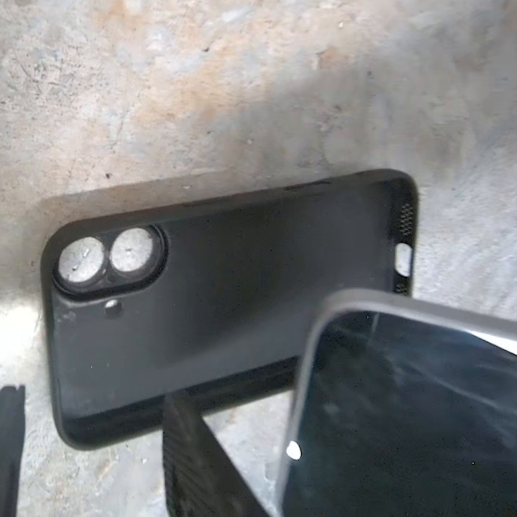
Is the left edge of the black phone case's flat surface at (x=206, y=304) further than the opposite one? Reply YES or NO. NO
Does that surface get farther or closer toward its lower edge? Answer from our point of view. farther
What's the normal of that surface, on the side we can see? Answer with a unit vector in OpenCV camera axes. x=0.59, y=0.33, z=-0.74
